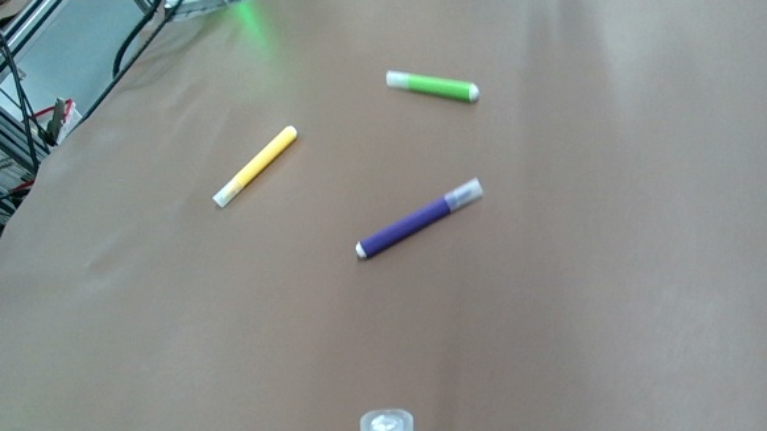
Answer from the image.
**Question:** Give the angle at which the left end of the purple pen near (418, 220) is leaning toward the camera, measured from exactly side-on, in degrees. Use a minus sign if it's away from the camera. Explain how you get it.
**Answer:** Ends: left (357, 254); right (480, 185)
Axis, right to left (right, down, forward): (-0.87, 0.48, -0.01)
Result: 4

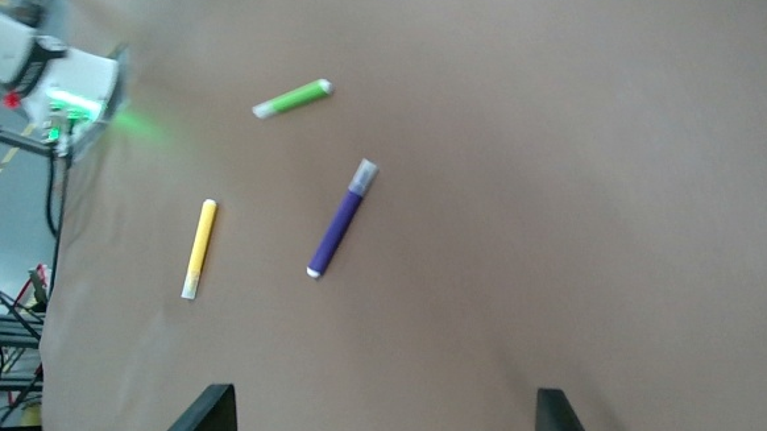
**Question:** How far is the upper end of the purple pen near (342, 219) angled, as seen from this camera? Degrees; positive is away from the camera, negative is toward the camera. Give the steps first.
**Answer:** Ends: upper (371, 162); lower (312, 277)
Axis, lower to upper (right, down, forward): (0.46, -0.89, -0.04)
Result: -5

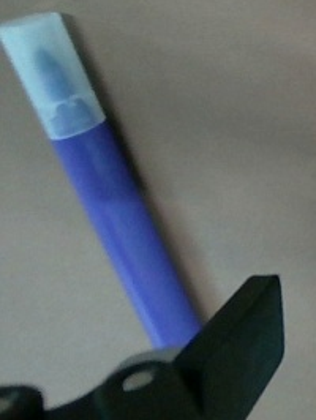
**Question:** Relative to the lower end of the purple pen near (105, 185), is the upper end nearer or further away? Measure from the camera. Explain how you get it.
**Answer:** Ends: upper (24, 17); lower (182, 345)
Axis, lower to upper (right, down, forward): (-0.37, -0.84, -0.39)
Result: nearer

